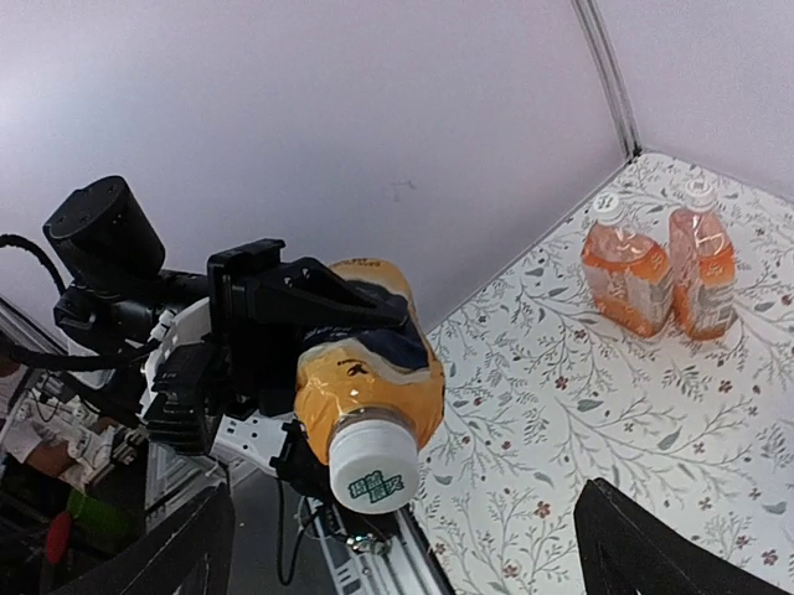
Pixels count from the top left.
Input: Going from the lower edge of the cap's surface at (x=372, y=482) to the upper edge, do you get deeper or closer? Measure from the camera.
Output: closer
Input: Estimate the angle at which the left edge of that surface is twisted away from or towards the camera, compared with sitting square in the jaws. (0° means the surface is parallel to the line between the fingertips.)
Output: towards by 7°
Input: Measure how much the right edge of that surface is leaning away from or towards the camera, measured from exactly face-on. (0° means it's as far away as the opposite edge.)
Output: away by 6°
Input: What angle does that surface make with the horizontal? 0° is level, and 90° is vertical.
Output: 72°
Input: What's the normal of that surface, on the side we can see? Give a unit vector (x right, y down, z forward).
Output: [0.13, 0.28, -0.95]
